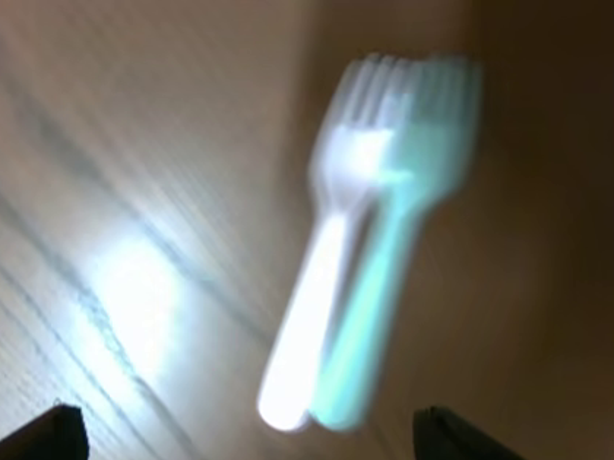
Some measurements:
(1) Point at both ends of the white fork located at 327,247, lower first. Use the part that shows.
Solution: 274,428 and 381,55
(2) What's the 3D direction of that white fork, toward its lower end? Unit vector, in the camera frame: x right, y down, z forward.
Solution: x=-0.25, y=0.95, z=0.20
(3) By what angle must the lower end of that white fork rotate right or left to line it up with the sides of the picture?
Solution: turn it right by 16 degrees
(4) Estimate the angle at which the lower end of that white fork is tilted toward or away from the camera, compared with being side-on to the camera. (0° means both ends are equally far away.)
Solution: away from the camera by 15 degrees
